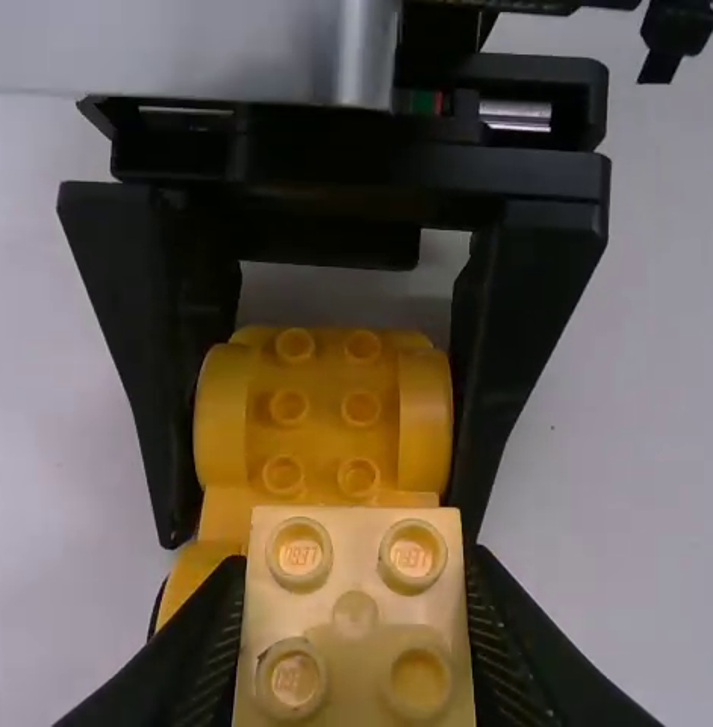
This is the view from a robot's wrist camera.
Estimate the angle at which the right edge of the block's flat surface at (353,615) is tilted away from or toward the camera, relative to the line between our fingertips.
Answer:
away by 1 degree
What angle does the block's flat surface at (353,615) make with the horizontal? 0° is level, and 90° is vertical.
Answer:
3 degrees
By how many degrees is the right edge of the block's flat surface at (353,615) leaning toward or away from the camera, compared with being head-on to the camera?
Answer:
0 degrees
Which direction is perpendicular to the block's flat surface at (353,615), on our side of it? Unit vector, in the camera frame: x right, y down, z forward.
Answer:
x=0.01, y=-0.47, z=-0.88
